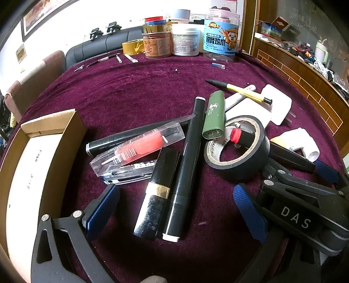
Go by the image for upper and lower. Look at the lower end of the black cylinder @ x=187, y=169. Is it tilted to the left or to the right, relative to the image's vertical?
Left.
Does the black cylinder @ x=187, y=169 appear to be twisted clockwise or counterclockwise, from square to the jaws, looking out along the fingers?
CW.
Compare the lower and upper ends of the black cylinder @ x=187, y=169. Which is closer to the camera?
Lower.
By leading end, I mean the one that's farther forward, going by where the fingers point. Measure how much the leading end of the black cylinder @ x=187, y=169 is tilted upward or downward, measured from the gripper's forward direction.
47° up.
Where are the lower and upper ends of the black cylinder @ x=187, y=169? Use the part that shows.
x=168, y=240 and x=202, y=97
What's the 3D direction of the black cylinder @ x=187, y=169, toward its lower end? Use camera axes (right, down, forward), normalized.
x=-0.25, y=0.84, z=-0.49
